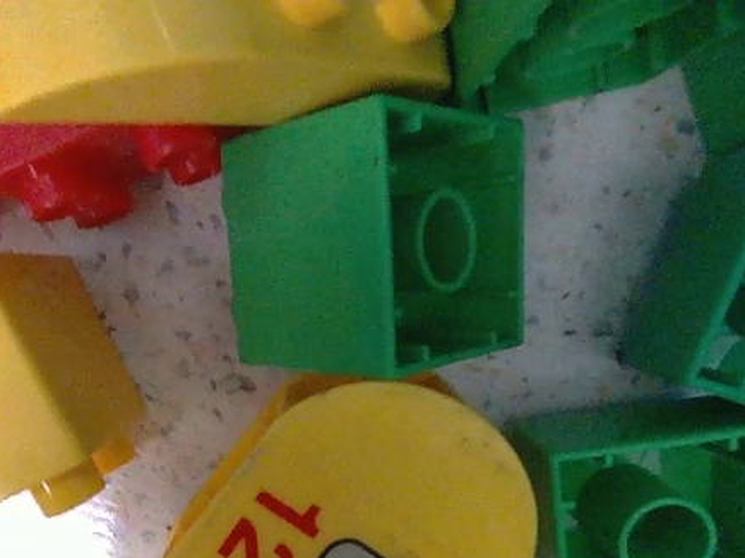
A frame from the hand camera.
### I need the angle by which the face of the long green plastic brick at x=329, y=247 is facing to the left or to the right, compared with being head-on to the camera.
43 degrees to the left.

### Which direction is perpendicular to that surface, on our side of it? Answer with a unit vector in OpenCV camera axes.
x=-0.64, y=0.09, z=-0.76

